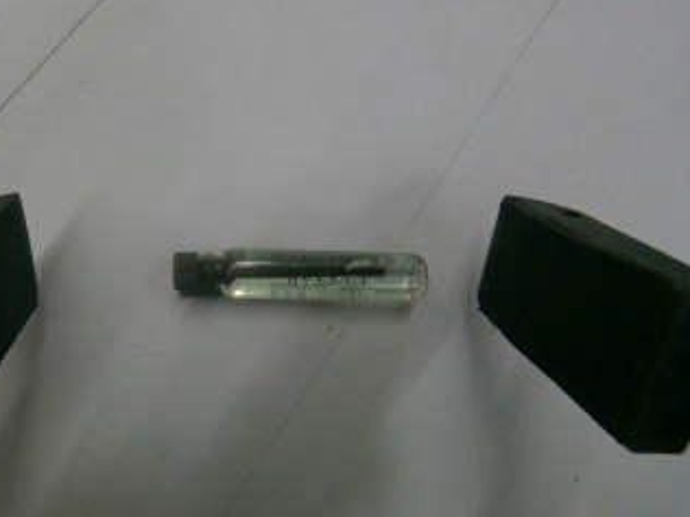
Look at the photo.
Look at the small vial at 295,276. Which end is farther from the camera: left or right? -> the right end
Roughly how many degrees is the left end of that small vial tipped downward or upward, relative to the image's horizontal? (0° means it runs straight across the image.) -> upward by 1 degree
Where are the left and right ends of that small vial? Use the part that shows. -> 173,273 and 426,278
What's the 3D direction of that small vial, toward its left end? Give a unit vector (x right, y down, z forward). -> [-0.96, -0.02, -0.27]
